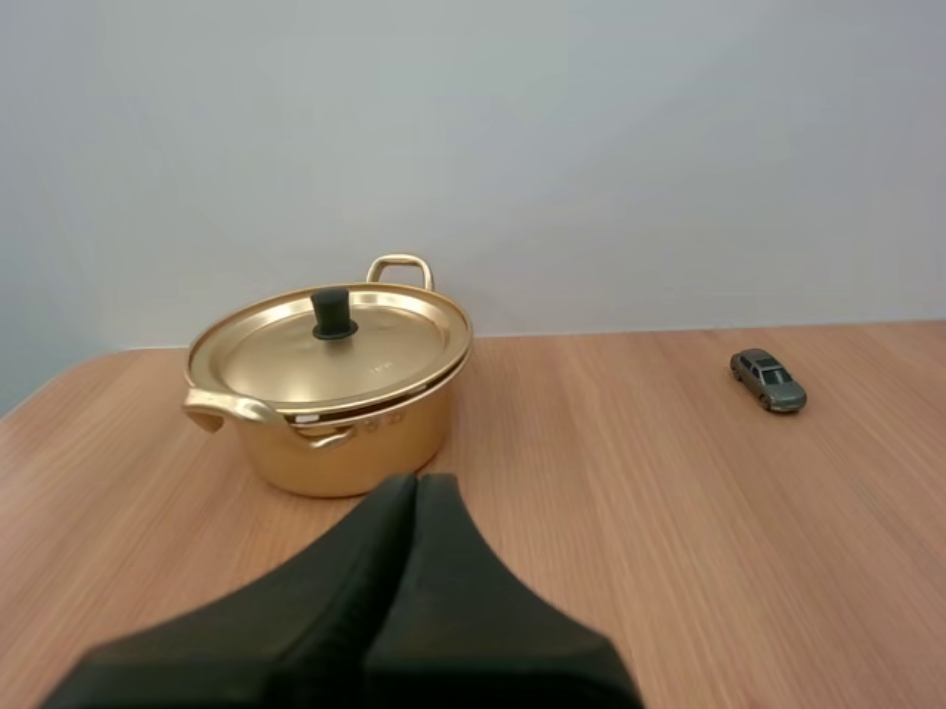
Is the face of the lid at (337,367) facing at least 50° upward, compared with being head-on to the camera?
yes
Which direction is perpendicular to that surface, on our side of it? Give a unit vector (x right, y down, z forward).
[-0.05, -0.87, -0.49]
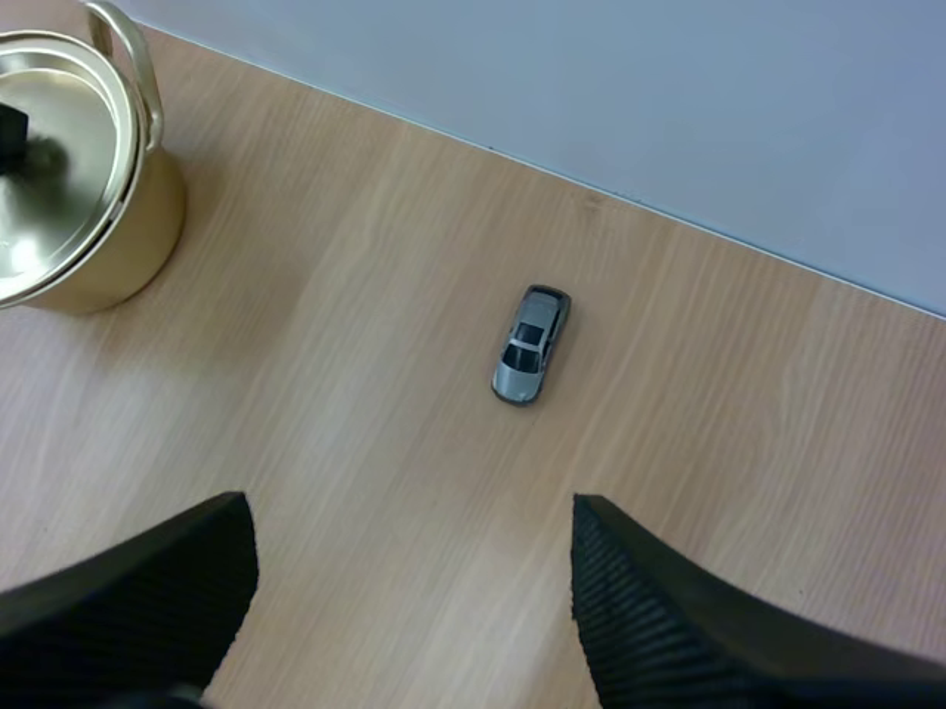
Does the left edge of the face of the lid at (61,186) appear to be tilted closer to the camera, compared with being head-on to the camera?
no
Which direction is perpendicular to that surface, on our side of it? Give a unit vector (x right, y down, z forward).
[-0.08, -0.19, -0.98]
